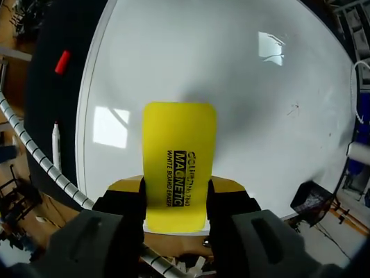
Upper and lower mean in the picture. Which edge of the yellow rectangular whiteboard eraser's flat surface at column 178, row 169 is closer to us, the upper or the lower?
the upper edge
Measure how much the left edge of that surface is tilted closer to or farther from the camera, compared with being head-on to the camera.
closer to the camera by 4°
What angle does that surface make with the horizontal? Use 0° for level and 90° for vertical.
6°
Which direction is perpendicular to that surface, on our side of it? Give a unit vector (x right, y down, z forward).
x=0.11, y=0.16, z=-0.98
